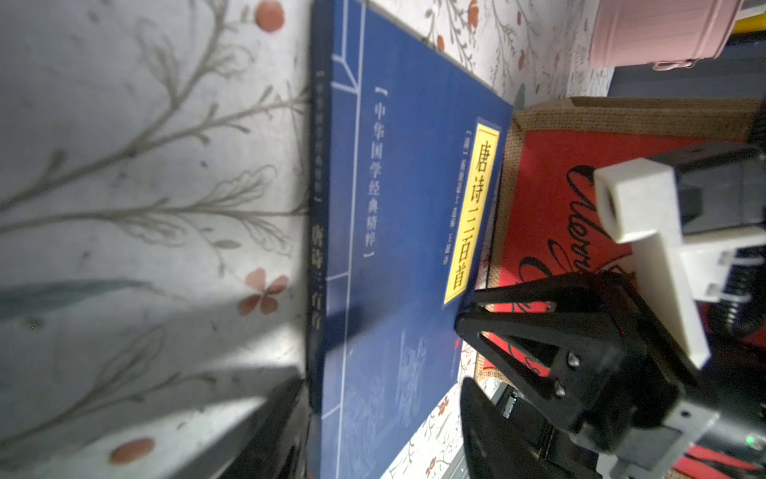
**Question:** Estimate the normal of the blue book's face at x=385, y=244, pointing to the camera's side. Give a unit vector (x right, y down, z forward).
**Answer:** (0.75, 0.26, -0.61)

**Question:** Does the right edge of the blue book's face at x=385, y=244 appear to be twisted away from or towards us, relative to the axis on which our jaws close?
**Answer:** away

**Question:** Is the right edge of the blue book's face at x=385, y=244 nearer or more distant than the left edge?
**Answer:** more distant

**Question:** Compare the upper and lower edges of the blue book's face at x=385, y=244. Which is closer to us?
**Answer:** upper

